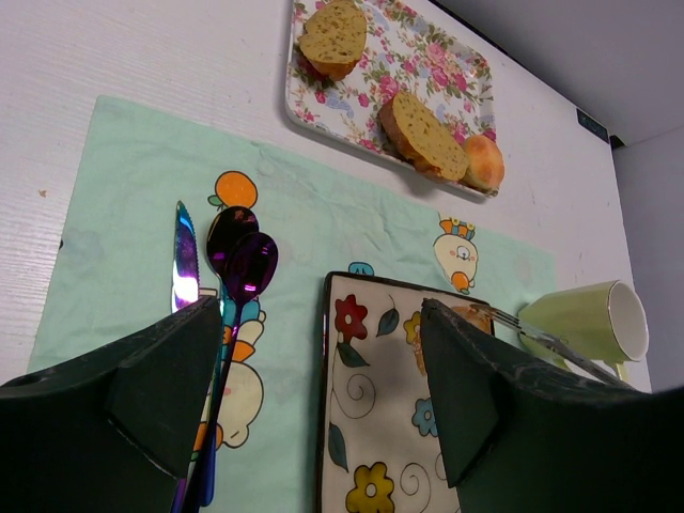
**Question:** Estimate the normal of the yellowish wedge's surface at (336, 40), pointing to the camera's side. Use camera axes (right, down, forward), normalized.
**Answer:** [0.01, -0.52, -0.86]

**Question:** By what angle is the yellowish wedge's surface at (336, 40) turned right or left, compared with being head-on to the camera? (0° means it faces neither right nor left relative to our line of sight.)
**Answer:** 0°

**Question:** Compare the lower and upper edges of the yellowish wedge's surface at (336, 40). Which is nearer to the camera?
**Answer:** lower

